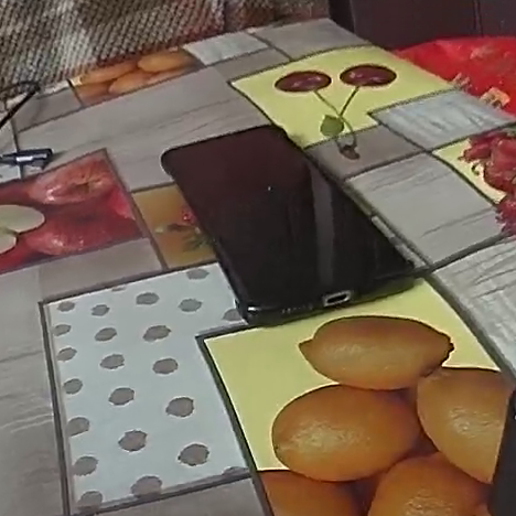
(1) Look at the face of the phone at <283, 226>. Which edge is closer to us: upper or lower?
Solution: lower
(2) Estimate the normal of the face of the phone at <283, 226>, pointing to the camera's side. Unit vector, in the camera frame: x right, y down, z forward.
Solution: [-0.11, -0.83, -0.54]
